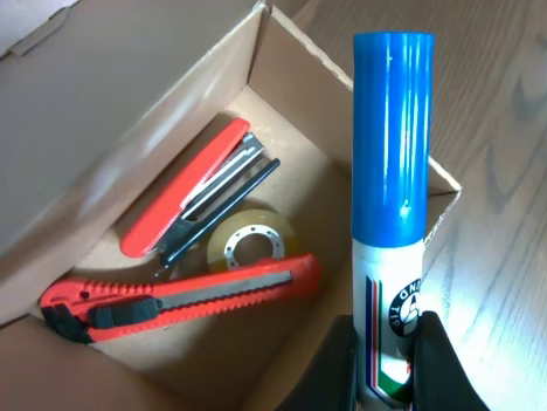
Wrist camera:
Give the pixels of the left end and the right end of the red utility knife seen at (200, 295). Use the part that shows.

(40, 328) and (320, 271)

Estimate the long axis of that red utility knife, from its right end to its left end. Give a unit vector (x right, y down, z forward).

[-0.99, 0.15, -0.03]

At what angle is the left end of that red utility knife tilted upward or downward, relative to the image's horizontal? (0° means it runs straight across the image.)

downward by 11 degrees

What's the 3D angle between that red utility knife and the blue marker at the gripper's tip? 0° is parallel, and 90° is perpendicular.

82 degrees

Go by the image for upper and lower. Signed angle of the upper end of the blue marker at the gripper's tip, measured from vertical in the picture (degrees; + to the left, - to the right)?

-3

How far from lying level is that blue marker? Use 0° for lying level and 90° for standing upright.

14 degrees

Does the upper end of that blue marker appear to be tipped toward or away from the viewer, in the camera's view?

toward the viewer

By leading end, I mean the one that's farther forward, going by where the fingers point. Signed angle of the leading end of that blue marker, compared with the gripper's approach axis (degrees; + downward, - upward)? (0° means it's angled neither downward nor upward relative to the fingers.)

-74

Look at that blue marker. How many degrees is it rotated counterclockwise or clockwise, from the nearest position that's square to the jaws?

clockwise by 3 degrees

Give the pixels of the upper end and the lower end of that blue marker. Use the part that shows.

(400, 32) and (377, 409)

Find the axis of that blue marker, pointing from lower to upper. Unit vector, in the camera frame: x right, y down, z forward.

[0.00, -0.98, -0.20]

